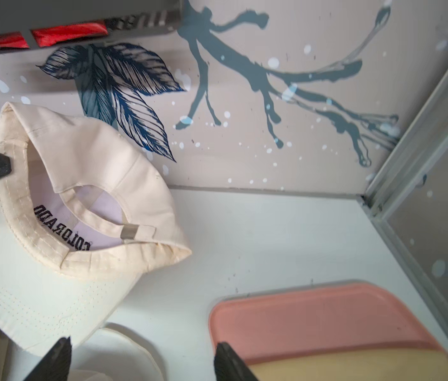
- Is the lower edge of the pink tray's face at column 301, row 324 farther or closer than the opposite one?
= closer
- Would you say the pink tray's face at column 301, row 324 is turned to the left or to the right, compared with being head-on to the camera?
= to the right
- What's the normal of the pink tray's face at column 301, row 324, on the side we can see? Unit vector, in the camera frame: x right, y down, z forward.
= [0.11, -0.75, -0.66]
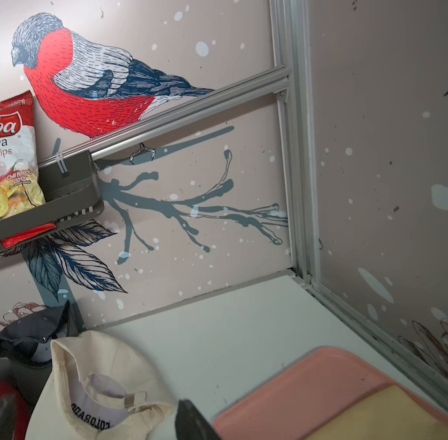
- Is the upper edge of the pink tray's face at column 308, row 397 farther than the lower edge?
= yes
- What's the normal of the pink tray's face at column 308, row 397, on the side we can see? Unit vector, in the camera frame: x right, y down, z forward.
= [-0.15, -0.86, -0.49]
